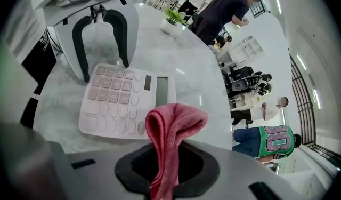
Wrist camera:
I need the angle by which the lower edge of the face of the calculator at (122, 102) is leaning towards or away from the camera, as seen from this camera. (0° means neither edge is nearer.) 14° towards
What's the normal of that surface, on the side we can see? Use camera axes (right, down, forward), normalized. (0.41, -0.27, -0.87)
